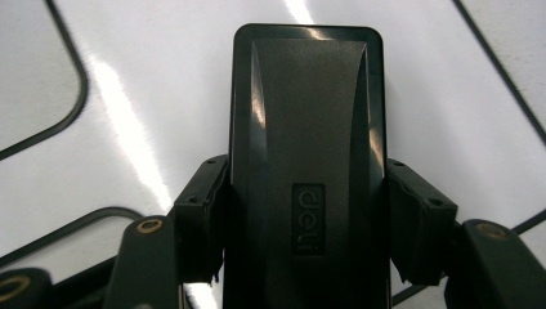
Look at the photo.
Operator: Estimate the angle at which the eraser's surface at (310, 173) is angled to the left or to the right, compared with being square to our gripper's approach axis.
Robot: 1° to the left.
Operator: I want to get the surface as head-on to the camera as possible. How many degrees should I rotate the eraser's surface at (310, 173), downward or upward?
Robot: Turn it 7° downward.
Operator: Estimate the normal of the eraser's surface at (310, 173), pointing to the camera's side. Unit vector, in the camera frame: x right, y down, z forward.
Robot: [-0.01, -0.19, -0.98]
